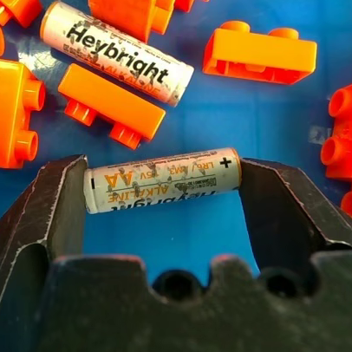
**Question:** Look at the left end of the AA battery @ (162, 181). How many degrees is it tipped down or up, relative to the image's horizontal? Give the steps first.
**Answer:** Ends: left (84, 195); right (242, 166)
Result: down by 10 deg

